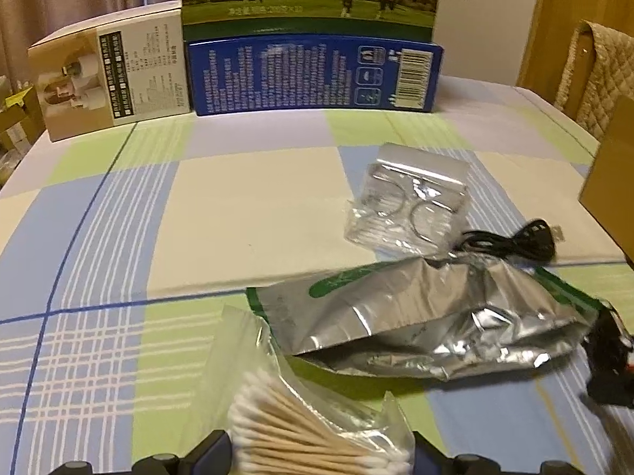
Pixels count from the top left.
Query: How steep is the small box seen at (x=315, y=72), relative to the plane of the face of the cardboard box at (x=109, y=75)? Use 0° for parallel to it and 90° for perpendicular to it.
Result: 4°
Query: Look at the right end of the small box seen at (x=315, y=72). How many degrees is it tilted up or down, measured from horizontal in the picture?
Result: 0°
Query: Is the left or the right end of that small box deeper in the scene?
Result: right
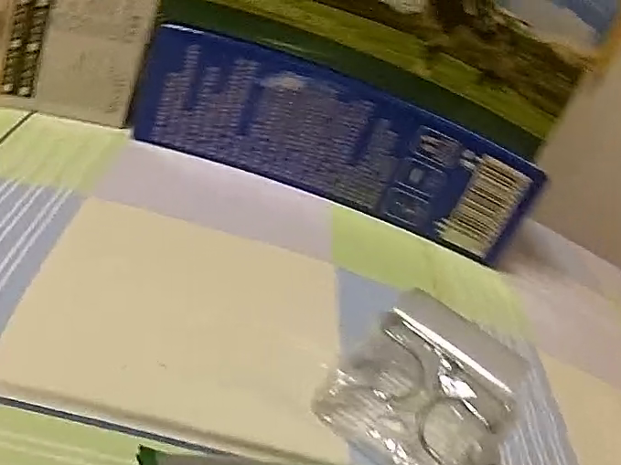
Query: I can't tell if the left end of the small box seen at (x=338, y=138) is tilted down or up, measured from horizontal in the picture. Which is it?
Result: up
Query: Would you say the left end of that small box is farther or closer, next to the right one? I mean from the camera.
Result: closer
